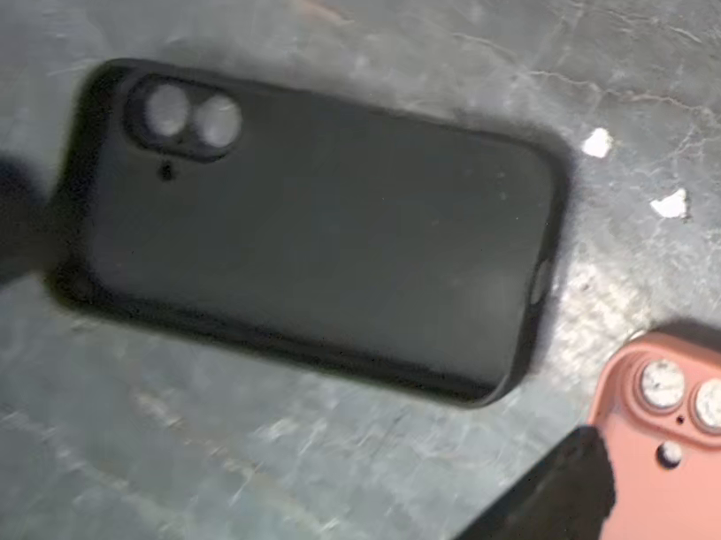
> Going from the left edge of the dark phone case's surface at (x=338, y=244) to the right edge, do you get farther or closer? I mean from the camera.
Closer.
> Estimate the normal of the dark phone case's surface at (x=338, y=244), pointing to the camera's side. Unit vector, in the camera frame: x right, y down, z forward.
(-0.66, 0.11, -0.74)
